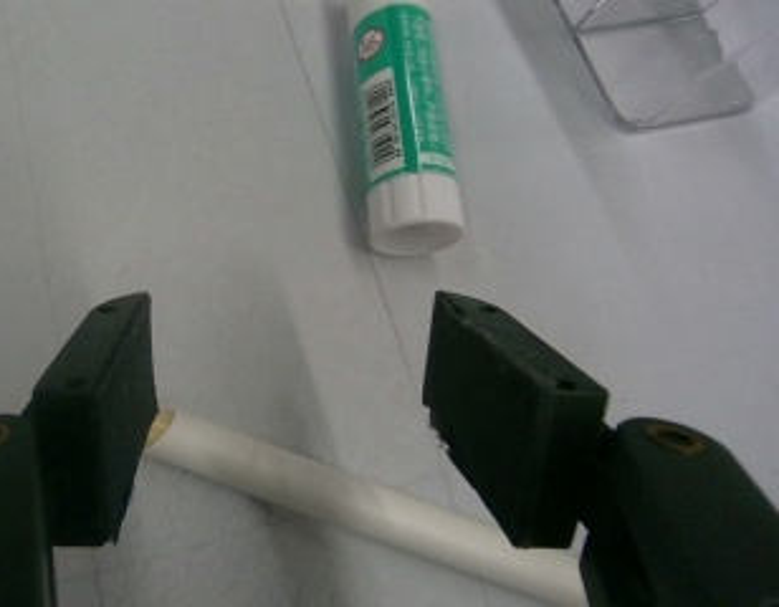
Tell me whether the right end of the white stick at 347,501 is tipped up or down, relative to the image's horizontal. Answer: down
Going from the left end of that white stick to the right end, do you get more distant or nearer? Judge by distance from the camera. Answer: more distant
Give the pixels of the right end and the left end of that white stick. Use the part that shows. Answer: 587,590 and 153,429
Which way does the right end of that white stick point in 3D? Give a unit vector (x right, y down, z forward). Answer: (0.90, 0.35, 0.25)
